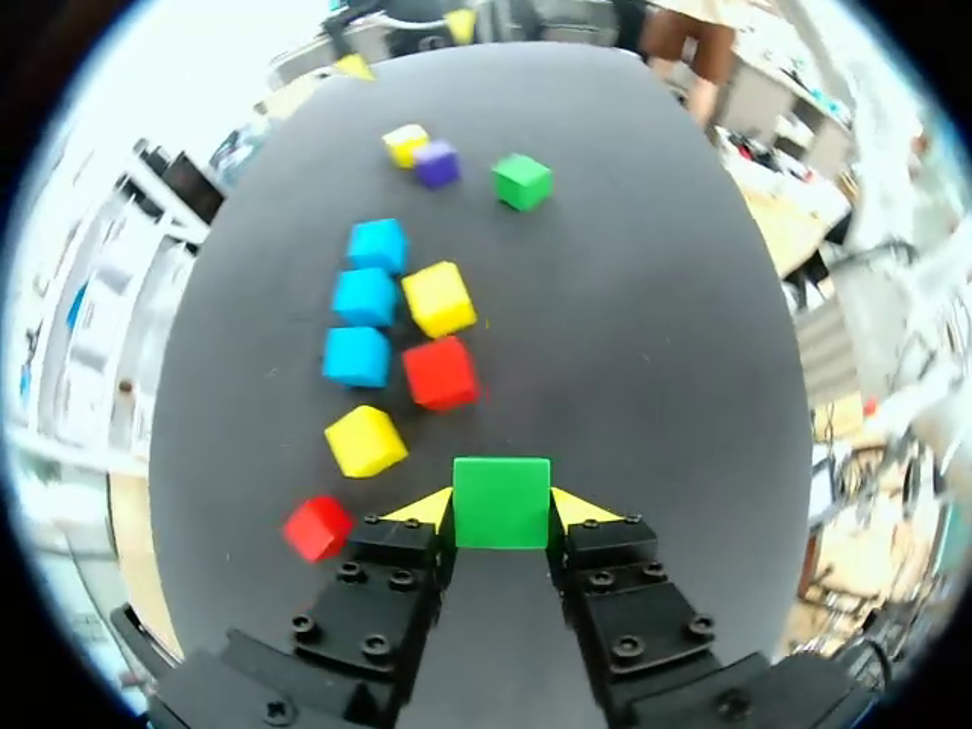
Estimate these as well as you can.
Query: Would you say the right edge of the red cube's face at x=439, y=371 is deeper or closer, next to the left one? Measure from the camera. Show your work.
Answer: Normal (right, down, forward): x=-0.10, y=-0.26, z=-0.96
Result: closer
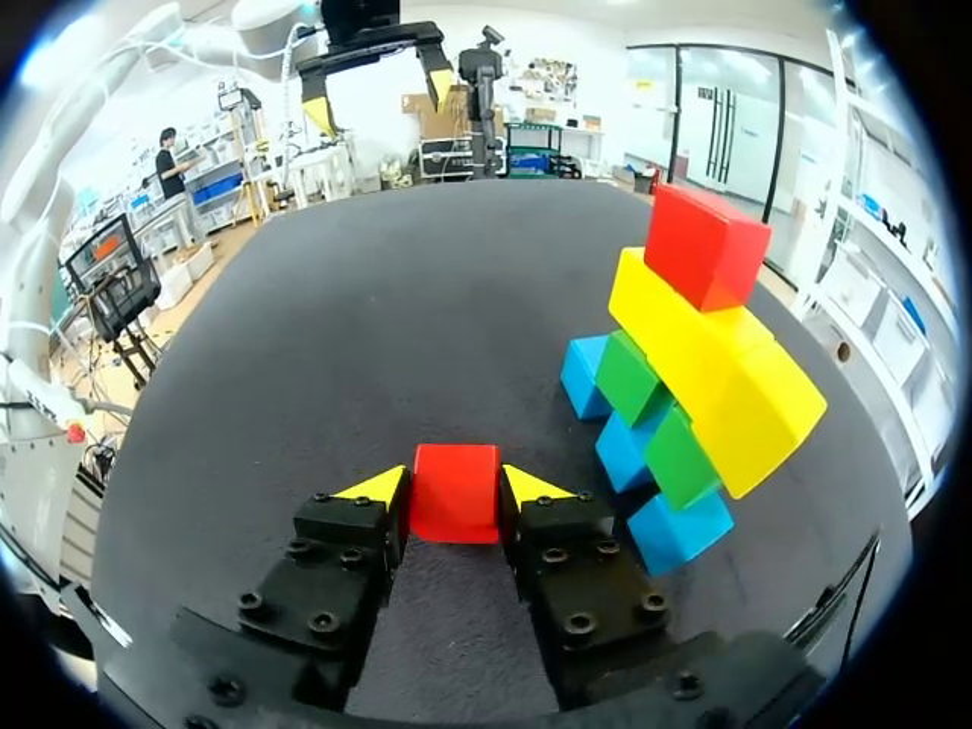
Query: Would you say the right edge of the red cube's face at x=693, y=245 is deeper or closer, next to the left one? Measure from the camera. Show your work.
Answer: Normal (right, down, forward): x=-0.96, y=0.19, z=-0.22
Result: closer
